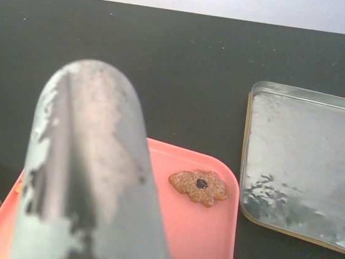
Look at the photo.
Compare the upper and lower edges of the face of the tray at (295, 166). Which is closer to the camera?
the lower edge
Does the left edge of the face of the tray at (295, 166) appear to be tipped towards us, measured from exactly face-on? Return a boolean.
true
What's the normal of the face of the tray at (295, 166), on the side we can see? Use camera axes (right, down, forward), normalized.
[0.17, -0.57, -0.80]
